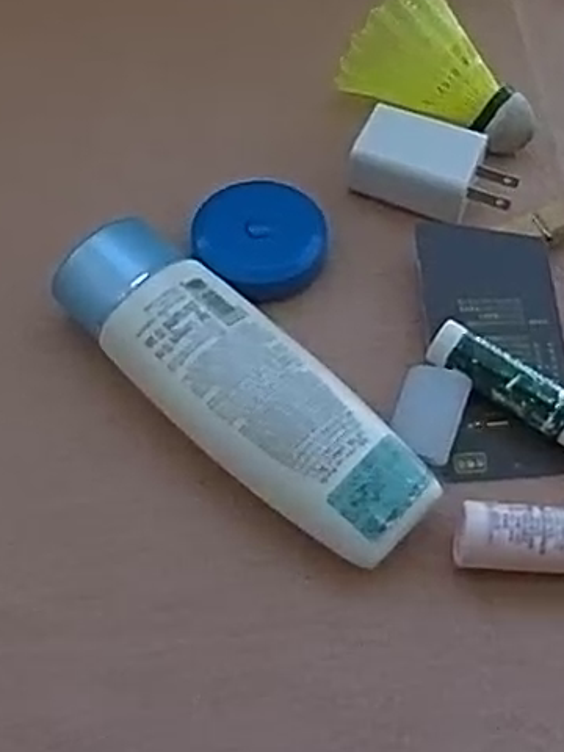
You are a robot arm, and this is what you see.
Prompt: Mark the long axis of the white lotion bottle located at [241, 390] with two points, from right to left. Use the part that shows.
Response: [404, 535] and [81, 240]

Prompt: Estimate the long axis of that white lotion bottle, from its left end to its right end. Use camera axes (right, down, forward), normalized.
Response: (0.71, 0.63, -0.31)

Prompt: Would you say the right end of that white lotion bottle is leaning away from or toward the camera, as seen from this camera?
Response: Toward.

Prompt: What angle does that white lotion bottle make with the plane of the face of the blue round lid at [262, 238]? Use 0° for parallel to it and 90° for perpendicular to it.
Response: 2 degrees.

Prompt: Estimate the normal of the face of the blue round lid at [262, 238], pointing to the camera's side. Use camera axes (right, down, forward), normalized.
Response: (0.03, -0.52, -0.86)

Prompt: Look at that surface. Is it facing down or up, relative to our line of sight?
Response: Up.

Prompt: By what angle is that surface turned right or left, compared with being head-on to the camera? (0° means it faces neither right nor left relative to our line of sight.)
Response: Right by 1 degree.

